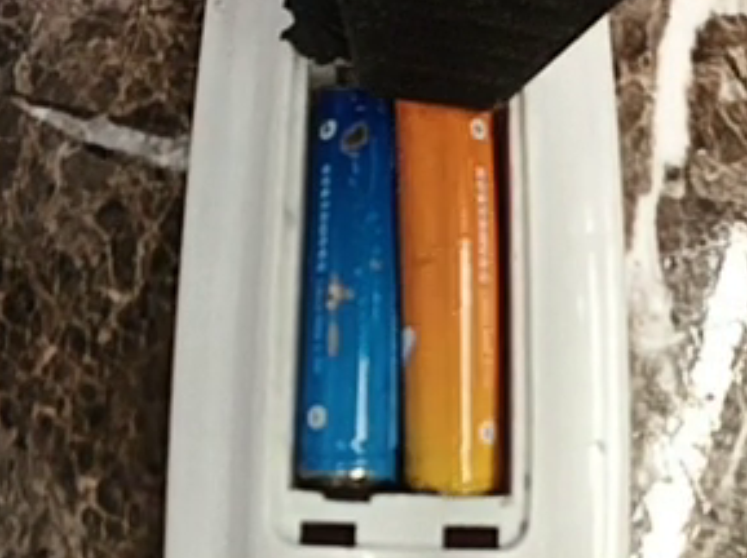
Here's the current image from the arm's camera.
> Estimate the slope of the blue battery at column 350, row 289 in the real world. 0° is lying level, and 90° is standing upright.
0°
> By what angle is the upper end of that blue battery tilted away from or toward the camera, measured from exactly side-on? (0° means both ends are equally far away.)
15° away
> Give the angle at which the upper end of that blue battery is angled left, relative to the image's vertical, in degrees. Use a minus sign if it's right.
0
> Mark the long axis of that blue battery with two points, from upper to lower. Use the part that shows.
column 349, row 89 and column 352, row 489
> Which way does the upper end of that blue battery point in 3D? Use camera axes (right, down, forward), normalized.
x=-0.01, y=-0.97, z=0.26
